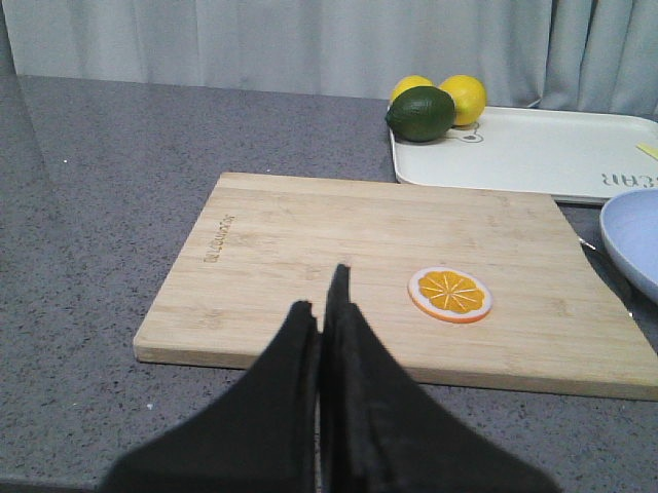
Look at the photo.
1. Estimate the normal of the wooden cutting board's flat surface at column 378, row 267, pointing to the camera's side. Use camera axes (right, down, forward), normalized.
[0.05, -0.82, -0.57]
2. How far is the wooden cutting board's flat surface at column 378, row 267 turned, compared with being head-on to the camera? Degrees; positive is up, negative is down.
53
